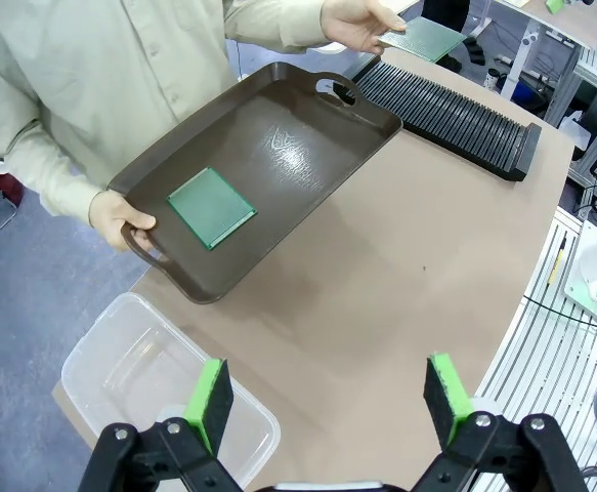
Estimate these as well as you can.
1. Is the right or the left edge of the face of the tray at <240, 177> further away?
Left.
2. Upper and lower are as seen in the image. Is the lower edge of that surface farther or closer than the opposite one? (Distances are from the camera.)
Closer.
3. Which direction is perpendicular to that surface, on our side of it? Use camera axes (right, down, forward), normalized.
[-0.14, -0.43, -0.89]
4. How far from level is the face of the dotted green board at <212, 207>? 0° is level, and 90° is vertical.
4 degrees.
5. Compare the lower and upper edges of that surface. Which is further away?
Upper.
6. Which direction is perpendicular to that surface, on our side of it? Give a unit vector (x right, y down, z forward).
[-0.13, -0.42, -0.90]
